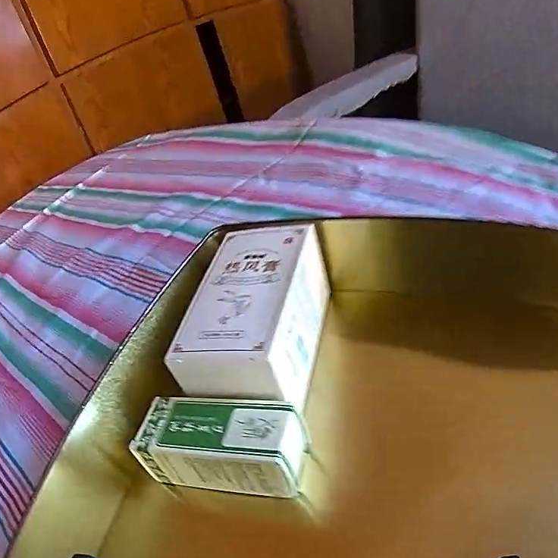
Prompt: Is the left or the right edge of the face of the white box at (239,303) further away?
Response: the left edge

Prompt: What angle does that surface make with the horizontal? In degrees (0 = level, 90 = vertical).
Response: 2 degrees

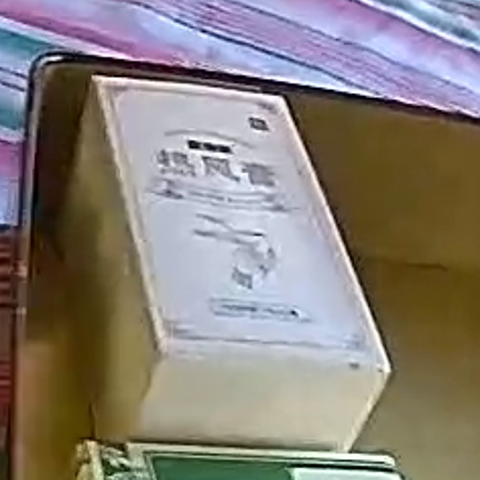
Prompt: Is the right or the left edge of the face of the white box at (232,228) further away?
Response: the right edge

